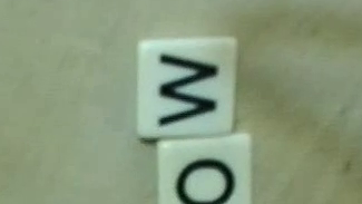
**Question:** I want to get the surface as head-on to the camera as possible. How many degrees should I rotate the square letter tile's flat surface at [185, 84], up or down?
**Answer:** Turn it 6° up

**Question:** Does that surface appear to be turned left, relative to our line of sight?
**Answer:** No

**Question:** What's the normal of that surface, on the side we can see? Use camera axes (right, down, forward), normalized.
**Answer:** (0.19, 0.13, -0.97)

